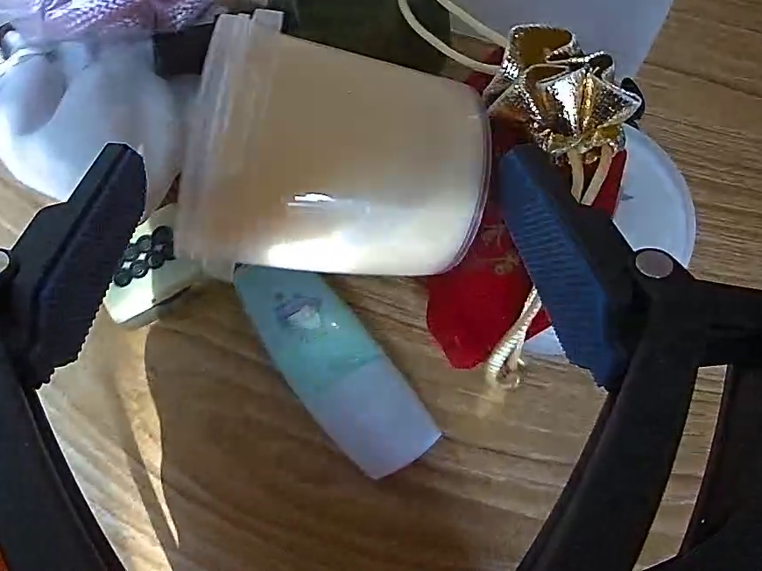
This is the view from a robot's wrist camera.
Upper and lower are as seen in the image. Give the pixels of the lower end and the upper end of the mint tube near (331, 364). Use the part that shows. (408, 465) and (259, 257)
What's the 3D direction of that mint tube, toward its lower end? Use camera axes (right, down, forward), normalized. x=0.58, y=0.77, z=-0.26
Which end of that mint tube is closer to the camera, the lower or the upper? the lower end
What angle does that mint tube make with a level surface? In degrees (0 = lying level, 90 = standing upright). 0°
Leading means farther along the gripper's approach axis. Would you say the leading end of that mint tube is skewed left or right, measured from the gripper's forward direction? left
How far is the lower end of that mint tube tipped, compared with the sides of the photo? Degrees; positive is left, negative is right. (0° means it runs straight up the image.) -36
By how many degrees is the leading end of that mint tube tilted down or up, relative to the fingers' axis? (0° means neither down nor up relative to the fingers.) 24° up
